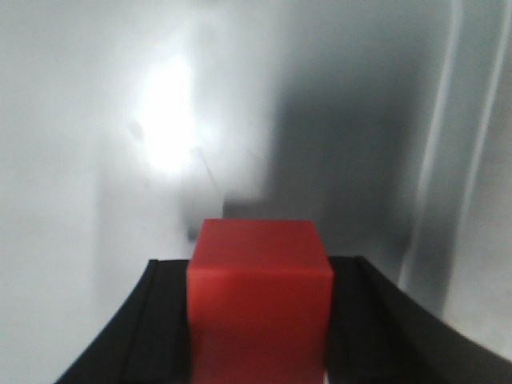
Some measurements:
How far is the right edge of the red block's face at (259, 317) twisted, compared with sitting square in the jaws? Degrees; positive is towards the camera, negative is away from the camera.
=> 1
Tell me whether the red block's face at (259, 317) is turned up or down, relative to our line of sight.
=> down
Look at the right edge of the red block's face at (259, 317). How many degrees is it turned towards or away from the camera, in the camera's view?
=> 0°
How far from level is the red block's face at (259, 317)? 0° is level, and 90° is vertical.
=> 3°
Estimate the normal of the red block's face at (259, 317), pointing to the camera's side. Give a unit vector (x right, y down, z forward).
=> (-0.01, 0.26, -0.96)
